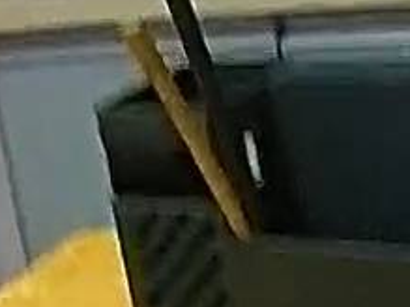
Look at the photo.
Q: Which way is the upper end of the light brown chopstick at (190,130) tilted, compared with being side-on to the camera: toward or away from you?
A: toward me
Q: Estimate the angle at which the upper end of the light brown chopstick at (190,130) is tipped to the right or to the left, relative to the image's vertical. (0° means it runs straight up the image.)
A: to the left by 29°
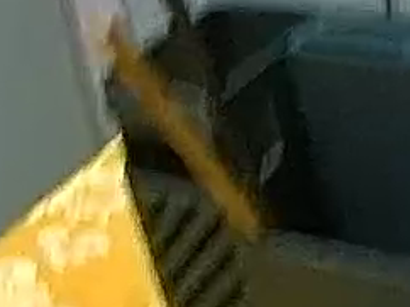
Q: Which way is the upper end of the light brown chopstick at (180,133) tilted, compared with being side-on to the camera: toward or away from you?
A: toward me
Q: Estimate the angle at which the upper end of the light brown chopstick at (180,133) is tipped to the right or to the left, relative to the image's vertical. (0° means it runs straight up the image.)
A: to the left by 37°
